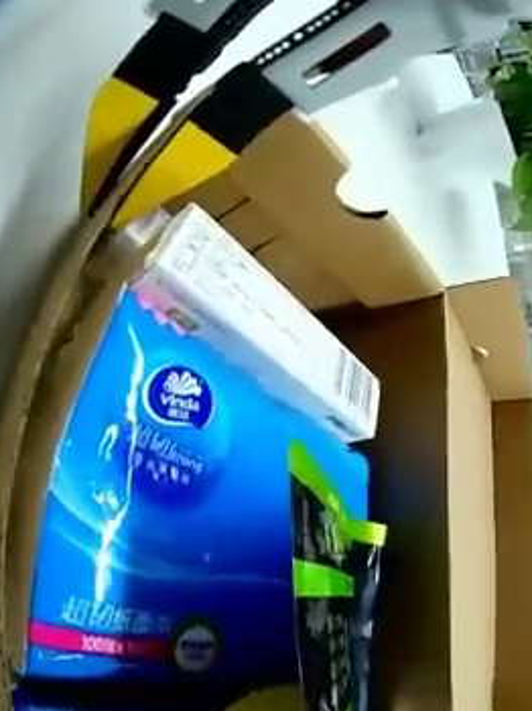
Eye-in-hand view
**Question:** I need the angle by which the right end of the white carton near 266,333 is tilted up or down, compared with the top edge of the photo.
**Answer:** 40 deg down

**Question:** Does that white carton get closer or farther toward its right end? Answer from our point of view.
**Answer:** farther

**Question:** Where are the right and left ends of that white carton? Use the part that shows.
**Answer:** 379,428 and 154,242

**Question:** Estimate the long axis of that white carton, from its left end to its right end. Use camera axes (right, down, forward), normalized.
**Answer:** (0.68, 0.53, 0.50)

